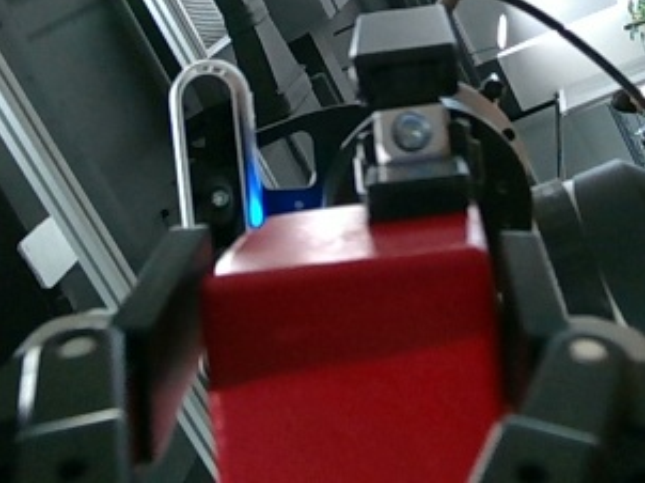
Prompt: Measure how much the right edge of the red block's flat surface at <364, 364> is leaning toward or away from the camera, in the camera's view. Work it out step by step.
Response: Normal (right, down, forward): [-0.13, 0.25, -0.96]
Result: toward by 5°

